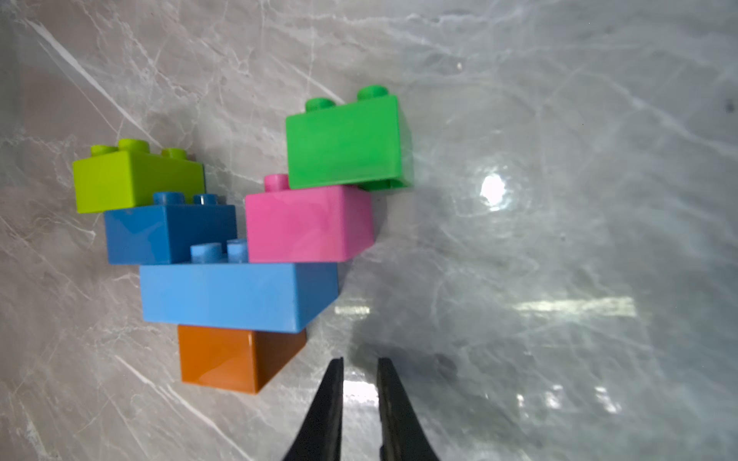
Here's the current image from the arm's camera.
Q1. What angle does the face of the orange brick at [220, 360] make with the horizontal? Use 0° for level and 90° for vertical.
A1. 1 degree.

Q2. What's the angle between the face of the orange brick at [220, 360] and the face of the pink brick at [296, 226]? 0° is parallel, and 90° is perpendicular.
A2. 2 degrees.

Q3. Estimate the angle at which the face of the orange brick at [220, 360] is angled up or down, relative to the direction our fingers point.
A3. Up by 25 degrees.

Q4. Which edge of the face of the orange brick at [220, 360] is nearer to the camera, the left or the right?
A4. Right.

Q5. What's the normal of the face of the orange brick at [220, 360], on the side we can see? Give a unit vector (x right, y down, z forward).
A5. (-0.26, 0.05, -0.97)

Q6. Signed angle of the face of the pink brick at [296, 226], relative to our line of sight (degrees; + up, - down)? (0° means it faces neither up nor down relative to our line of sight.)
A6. -5

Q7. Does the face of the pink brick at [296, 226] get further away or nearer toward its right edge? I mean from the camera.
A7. Nearer.

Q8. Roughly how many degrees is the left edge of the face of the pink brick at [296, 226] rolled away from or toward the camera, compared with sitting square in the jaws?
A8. Away by 15 degrees.

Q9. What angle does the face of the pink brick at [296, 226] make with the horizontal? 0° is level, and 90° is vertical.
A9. 2 degrees.

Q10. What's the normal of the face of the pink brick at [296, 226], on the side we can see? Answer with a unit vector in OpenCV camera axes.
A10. (-0.24, 0.08, -0.97)

